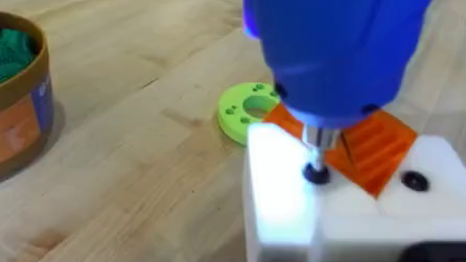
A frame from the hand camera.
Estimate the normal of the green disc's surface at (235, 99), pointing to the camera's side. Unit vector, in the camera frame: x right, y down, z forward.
[0.09, -0.69, -0.71]
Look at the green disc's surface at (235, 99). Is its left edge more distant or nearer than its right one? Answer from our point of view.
nearer
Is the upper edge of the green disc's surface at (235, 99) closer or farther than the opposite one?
farther
